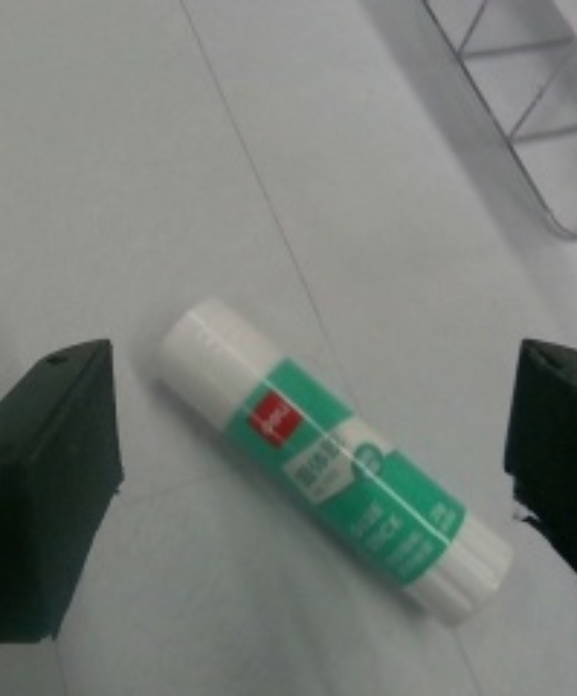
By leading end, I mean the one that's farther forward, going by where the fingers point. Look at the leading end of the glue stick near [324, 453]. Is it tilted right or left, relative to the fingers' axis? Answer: left
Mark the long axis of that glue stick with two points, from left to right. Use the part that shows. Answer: [178, 324] and [488, 597]
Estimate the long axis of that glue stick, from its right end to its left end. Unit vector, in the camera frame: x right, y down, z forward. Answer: (-0.75, -0.65, 0.12)
